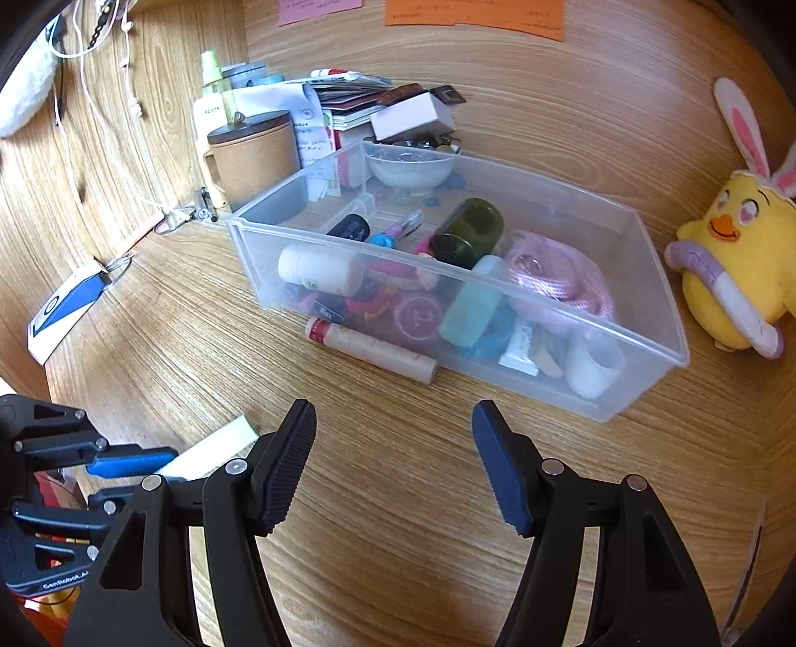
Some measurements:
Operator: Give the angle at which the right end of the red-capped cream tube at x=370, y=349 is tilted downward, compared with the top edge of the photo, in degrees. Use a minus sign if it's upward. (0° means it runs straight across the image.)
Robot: 21
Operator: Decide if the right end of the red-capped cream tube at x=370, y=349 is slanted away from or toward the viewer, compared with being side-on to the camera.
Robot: toward
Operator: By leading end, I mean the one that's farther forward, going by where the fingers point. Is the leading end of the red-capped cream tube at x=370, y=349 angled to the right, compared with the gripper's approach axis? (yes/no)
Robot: no
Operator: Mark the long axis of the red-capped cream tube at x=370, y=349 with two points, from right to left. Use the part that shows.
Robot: x=434, y=373 and x=306, y=325
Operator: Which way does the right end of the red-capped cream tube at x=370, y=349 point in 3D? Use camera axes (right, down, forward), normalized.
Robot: (0.91, 0.31, -0.26)
